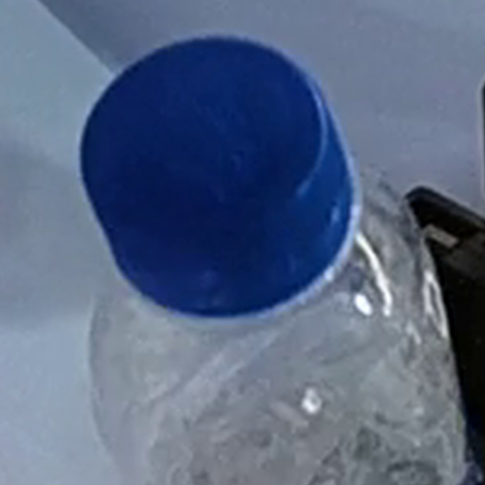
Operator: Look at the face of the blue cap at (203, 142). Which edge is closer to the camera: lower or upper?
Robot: Lower.
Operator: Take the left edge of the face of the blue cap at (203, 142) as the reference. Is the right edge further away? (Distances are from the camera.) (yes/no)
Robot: No.
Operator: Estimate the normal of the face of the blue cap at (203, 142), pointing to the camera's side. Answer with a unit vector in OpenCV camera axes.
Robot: [-0.13, -0.28, -0.95]
